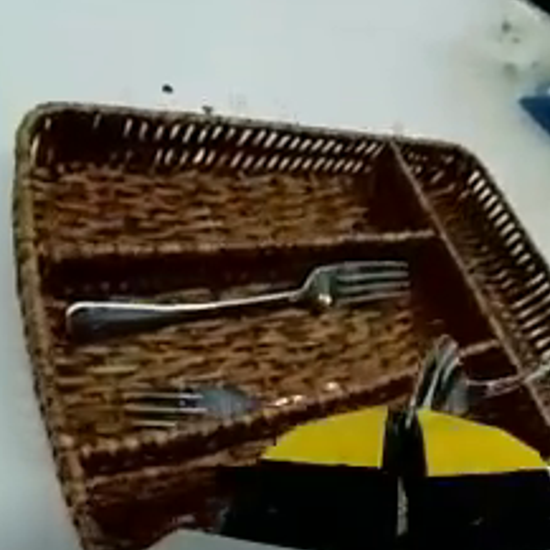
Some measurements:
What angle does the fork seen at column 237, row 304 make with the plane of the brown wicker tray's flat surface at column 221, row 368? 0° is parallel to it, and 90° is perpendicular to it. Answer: 3°
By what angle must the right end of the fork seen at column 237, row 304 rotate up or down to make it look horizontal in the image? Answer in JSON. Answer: {"turn": "down", "degrees": 8}
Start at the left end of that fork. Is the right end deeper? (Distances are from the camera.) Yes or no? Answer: yes
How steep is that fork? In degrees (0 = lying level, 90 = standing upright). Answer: 4°
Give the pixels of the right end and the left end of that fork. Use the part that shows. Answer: column 408, row 274 and column 66, row 324
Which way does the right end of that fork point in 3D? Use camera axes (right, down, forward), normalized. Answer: [0.87, -0.12, 0.48]
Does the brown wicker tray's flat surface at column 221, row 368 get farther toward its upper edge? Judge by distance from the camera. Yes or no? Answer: yes
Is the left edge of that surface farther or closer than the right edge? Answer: closer
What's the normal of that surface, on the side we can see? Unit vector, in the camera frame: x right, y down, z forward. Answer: [0.41, -0.50, -0.76]
